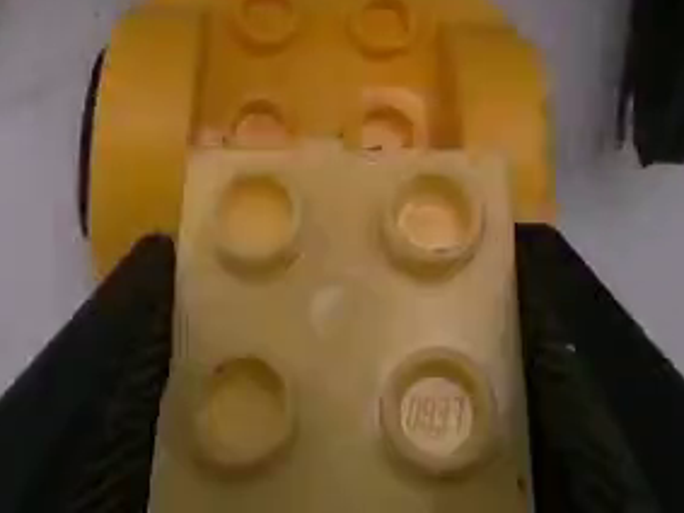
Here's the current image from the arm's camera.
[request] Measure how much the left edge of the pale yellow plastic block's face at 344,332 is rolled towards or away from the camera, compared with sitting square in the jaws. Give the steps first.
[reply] Normal (right, down, forward): (-0.04, -0.16, -0.99)
Line between the fingertips: (1.00, 0.00, -0.01)
Result: 2° away from the camera.
